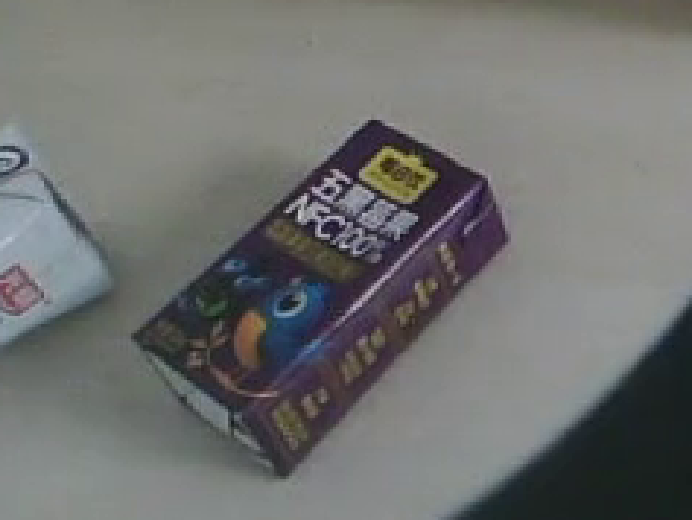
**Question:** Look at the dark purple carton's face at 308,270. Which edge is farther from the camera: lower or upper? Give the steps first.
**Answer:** Normal (right, down, forward): [-0.34, -0.64, -0.69]
Result: the upper edge

